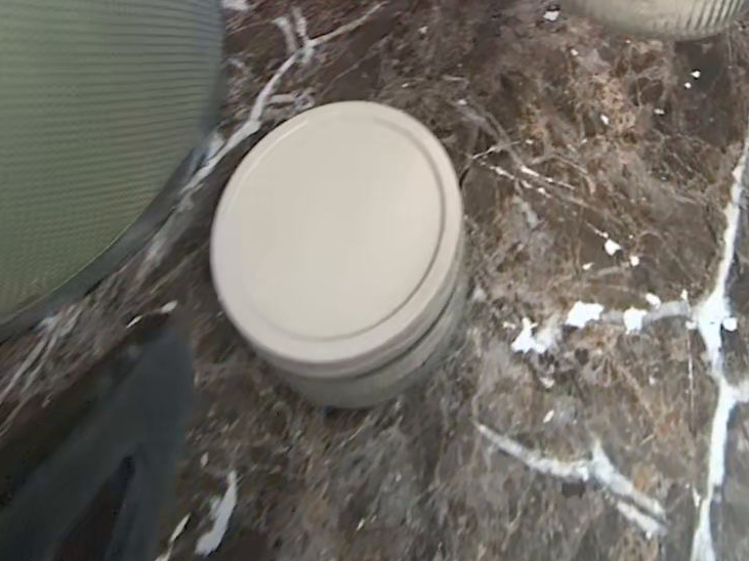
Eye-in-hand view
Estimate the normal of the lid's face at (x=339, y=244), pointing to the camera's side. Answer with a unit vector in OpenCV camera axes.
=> [-0.09, -0.29, -0.95]
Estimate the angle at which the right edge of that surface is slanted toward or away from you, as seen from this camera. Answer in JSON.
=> {"direction": "toward", "degrees": 8}
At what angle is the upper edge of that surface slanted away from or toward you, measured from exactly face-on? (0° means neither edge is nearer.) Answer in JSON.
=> {"direction": "away", "degrees": 20}
